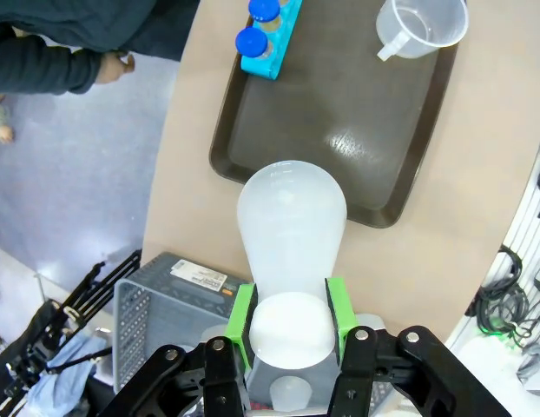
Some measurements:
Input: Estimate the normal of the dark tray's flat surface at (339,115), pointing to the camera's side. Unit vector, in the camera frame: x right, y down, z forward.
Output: [-0.13, 0.29, -0.95]
